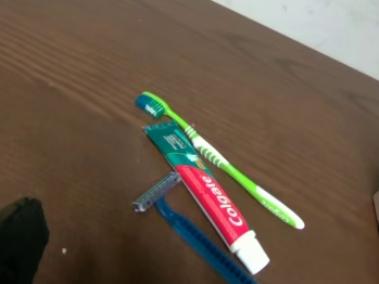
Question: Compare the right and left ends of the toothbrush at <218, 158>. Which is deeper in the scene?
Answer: Left.

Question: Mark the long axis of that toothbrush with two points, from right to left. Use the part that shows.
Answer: <301, 230> and <142, 92>

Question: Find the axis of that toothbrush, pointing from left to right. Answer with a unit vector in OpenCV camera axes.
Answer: x=0.73, y=0.64, z=-0.26

